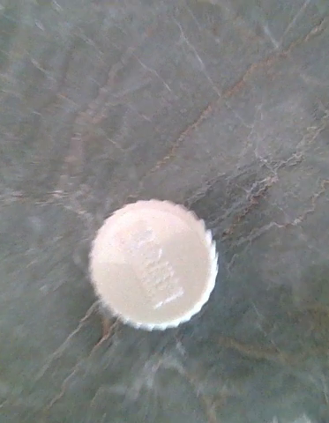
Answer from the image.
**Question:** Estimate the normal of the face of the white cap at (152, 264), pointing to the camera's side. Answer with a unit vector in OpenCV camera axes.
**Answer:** [-0.16, 0.00, -0.99]

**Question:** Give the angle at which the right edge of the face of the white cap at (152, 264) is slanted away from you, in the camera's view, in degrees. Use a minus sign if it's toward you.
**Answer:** -11

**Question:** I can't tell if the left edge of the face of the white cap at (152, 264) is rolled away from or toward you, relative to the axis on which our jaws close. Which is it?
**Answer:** away

